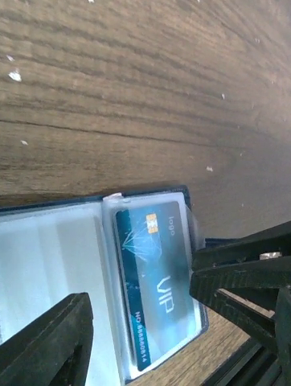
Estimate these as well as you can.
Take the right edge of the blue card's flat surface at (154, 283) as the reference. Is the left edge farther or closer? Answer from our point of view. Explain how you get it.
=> Normal (right, down, forward): [0.69, -0.10, -0.72]
Result: closer
